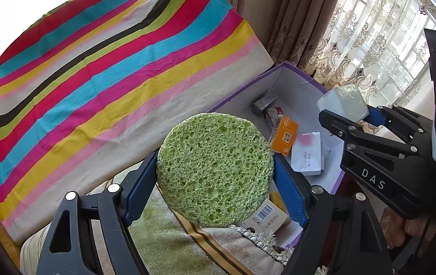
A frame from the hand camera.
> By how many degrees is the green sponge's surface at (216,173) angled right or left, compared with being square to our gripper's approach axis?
2 degrees left.
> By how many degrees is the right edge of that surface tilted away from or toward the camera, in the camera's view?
0 degrees.
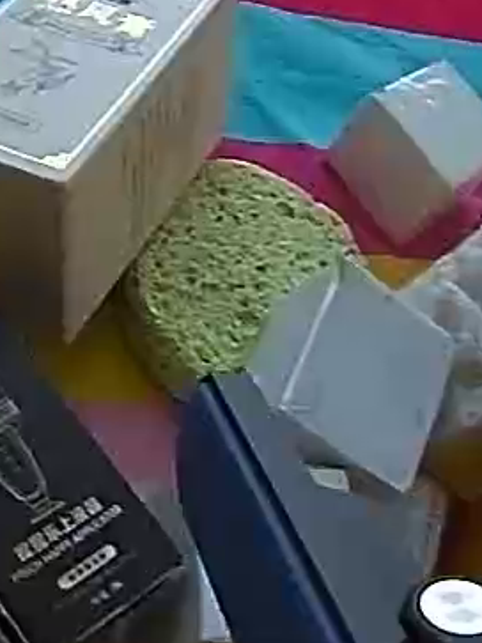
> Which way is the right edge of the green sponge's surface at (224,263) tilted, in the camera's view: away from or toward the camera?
Away.
